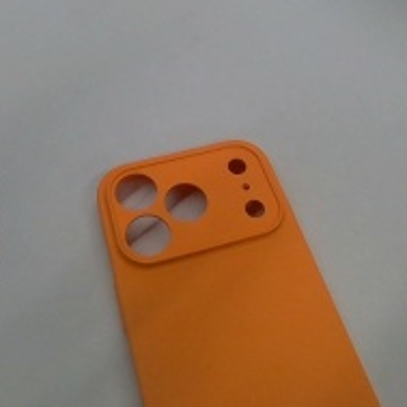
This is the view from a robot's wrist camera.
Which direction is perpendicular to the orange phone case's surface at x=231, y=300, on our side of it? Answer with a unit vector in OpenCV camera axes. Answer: (0.09, -0.39, -0.92)
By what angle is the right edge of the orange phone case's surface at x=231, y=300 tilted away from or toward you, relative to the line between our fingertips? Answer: Away by 2°
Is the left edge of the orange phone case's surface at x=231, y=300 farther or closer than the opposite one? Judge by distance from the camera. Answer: Closer
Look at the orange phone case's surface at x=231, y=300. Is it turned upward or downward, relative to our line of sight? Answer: Up
